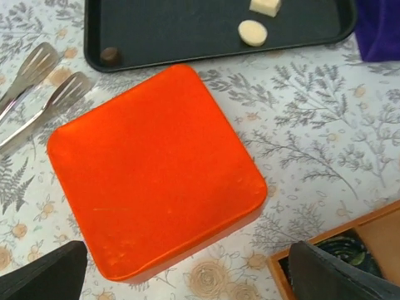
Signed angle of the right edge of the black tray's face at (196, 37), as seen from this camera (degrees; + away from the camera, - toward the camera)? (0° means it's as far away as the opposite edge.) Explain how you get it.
Normal (right, down, forward): [-0.11, -0.39, -0.91]
Result: -9

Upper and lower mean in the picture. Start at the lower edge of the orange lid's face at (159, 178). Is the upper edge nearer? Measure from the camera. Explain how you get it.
Normal (right, down, forward): [-0.10, -0.38, -0.92]
Result: nope

